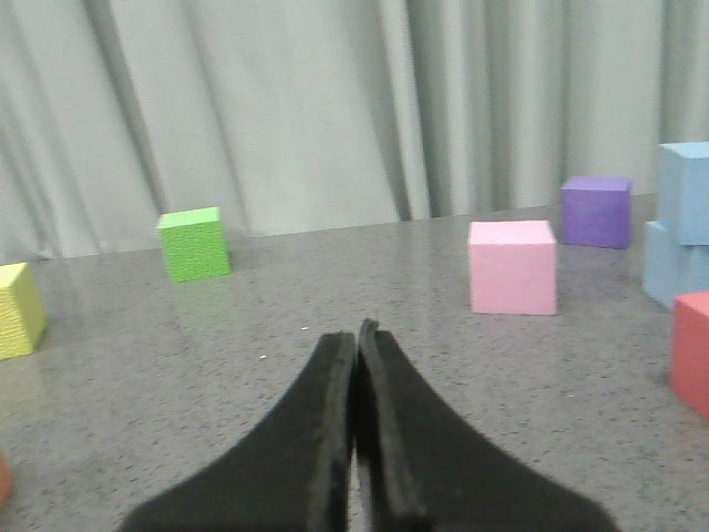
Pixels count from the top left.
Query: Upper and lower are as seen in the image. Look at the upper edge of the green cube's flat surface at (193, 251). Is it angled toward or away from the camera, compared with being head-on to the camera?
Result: toward
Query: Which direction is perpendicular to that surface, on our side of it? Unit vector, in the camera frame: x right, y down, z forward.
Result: [0.24, 0.35, -0.91]
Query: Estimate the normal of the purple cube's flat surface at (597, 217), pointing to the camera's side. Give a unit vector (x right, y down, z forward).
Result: [-0.52, 0.35, -0.78]
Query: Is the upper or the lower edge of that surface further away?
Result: lower
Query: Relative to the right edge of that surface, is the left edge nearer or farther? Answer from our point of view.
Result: farther
